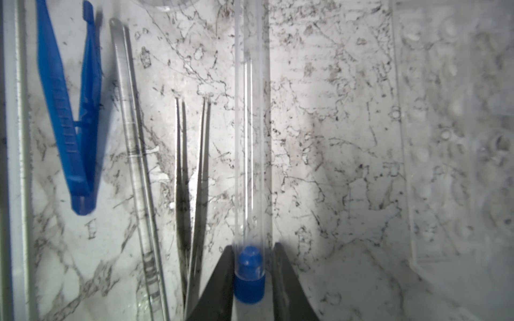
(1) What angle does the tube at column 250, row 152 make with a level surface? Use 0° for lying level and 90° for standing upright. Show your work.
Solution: Ends: upper column 248, row 0; lower column 251, row 303
Axis, lower to upper (right, down, forward): x=-0.01, y=-1.00, z=0.00
Up: x=0.00, y=0.03, z=-1.00
Result: 2°
